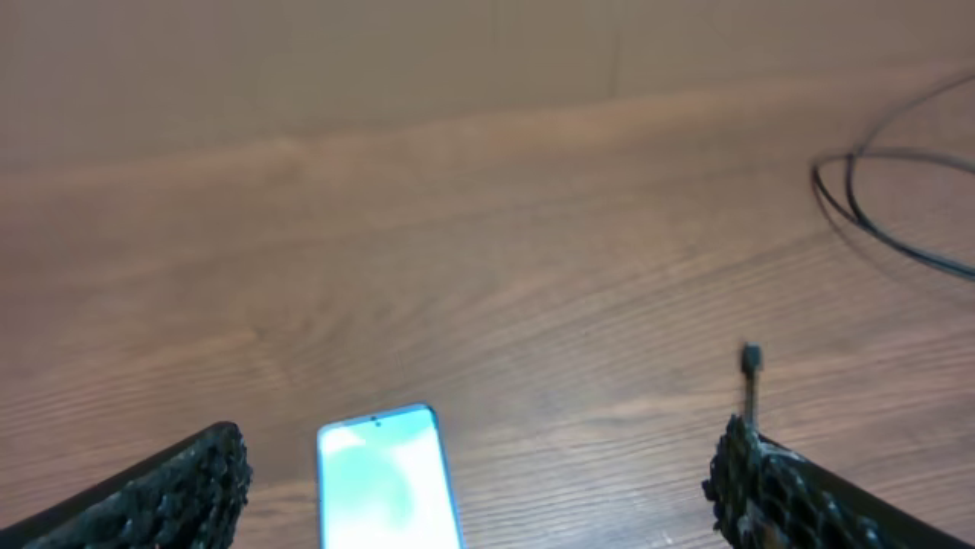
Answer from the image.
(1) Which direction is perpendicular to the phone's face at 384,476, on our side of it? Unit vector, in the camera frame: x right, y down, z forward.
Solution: [-0.03, -0.57, -0.82]
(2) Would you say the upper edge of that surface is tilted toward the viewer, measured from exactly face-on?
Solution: no
